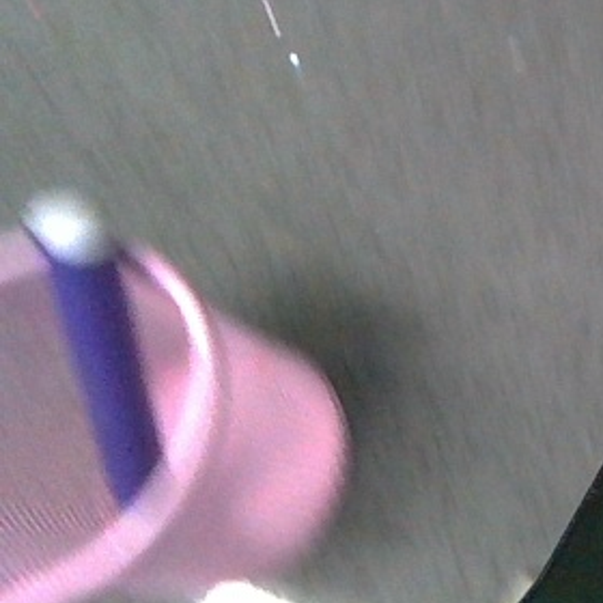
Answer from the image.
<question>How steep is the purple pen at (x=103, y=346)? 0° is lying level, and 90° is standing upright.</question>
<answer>40 deg</answer>
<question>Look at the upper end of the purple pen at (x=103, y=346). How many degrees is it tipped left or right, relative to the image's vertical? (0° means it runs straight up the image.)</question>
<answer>left by 16 deg</answer>
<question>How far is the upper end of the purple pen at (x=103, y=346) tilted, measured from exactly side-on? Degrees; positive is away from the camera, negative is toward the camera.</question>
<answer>-15</answer>
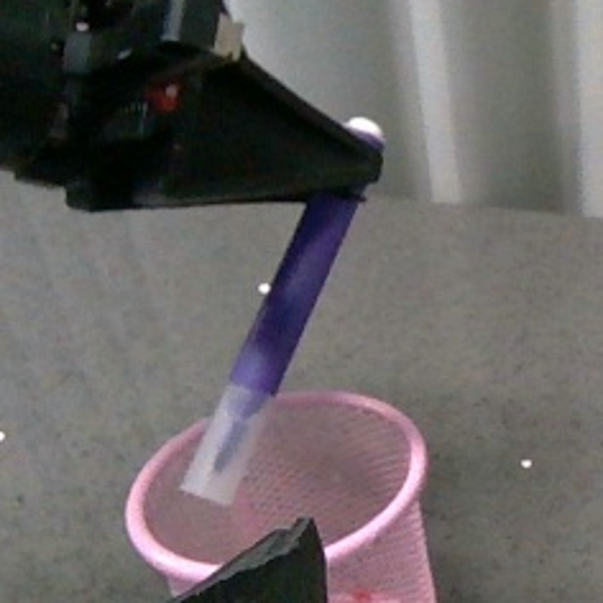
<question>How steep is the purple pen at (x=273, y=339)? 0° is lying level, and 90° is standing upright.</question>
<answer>54 deg</answer>
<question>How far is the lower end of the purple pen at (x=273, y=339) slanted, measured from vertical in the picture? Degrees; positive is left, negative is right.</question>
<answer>24</answer>
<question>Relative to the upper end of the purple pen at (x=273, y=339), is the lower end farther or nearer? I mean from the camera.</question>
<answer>farther</answer>
